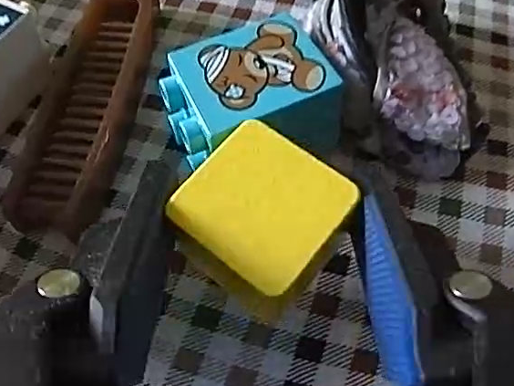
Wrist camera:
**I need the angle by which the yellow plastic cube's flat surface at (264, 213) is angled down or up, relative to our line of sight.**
21 deg up

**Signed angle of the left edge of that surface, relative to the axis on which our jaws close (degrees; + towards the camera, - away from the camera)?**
-1

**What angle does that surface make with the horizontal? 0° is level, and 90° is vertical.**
6 deg

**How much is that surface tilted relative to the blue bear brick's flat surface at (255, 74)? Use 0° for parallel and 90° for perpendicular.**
7 deg

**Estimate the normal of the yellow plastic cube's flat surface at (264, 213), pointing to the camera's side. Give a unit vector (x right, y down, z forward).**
[-0.02, -0.40, -0.92]

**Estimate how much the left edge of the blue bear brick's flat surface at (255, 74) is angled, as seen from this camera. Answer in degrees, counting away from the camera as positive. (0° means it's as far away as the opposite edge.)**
3

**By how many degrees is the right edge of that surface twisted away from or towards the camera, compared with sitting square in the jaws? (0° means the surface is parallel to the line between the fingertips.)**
2 deg towards

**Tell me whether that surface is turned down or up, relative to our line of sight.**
up

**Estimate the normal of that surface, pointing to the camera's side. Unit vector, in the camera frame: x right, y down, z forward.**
[-0.04, -0.50, -0.87]

